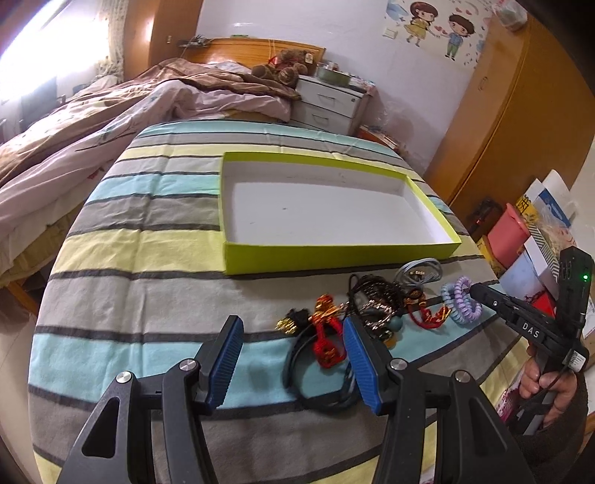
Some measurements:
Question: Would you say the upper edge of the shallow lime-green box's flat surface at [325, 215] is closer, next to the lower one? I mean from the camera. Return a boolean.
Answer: False

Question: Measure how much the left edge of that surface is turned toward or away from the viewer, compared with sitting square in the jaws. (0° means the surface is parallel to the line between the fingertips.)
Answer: 12 degrees toward the viewer.

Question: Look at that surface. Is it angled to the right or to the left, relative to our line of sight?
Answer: To the right.

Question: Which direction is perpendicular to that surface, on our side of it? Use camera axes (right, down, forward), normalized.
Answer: (0.24, -0.67, -0.70)

